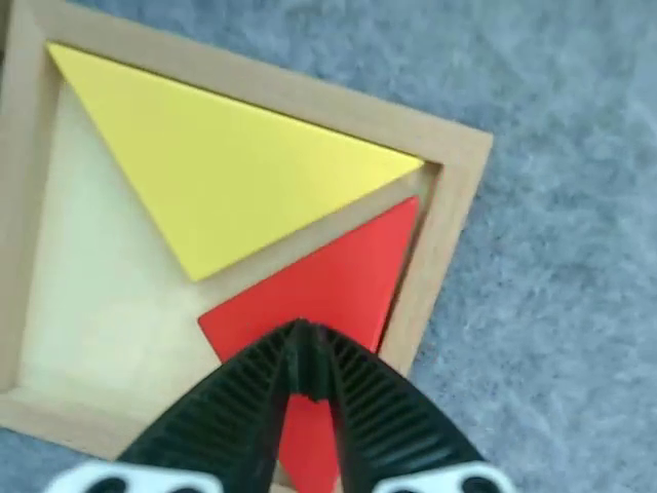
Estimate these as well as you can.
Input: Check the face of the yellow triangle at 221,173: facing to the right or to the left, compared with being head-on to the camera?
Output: Left.
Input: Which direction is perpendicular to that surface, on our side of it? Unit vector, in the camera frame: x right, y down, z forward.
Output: x=-0.09, y=0.19, z=-0.98
